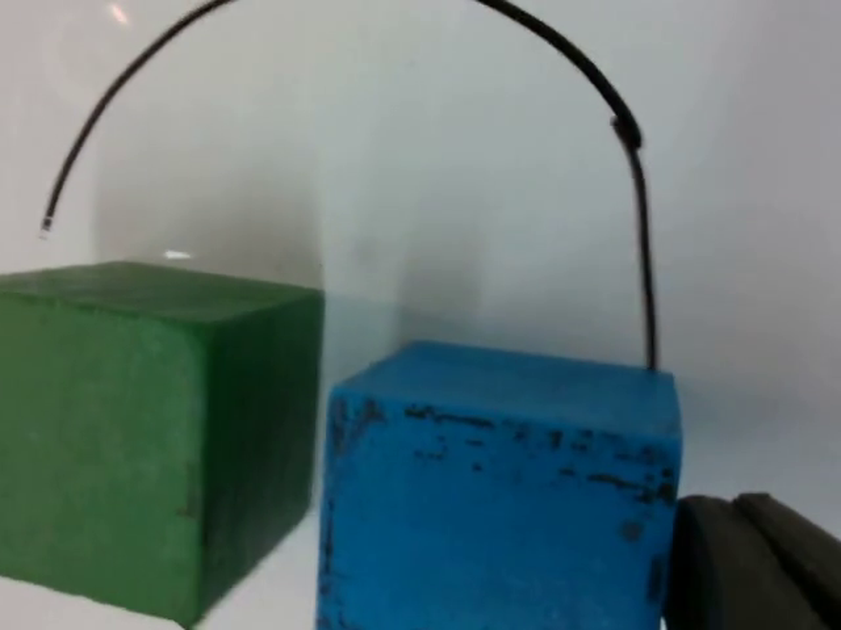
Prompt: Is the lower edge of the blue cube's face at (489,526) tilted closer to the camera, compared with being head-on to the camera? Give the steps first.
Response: Normal (right, down, forward): (-0.24, 0.09, -0.97)
Result: no

